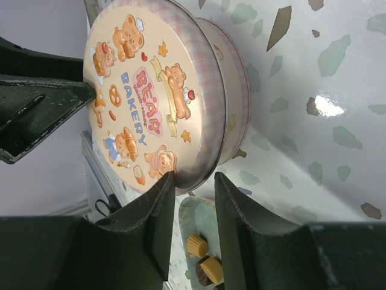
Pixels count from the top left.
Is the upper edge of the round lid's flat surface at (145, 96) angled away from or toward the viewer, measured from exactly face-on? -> Toward
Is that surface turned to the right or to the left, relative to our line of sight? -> Left
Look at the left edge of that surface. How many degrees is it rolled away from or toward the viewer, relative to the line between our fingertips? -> Away by 40°
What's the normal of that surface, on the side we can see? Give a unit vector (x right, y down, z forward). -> x=-0.66, y=0.25, z=-0.71
